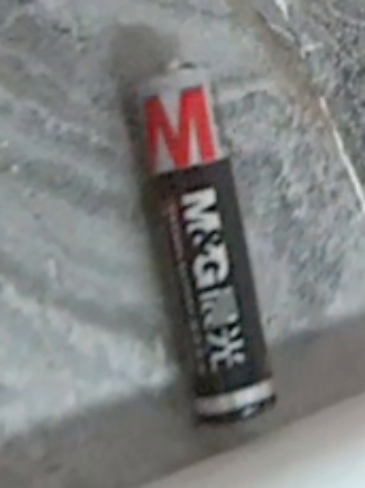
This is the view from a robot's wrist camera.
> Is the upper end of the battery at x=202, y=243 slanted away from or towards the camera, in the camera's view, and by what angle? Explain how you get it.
Ends: upper x=167, y=70; lower x=238, y=421
Axis, lower to upper (right, down, forward): x=-0.23, y=-0.97, z=0.07
Result: 4 degrees away.
